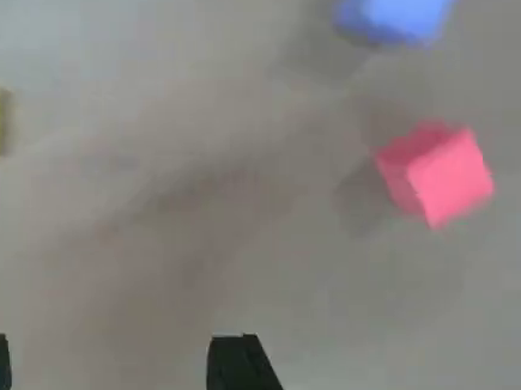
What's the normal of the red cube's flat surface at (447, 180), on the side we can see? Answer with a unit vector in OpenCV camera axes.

(0.27, 0.27, -0.93)

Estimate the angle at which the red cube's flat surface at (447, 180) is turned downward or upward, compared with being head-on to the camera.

17° down

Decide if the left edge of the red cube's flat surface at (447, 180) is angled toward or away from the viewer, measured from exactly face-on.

toward

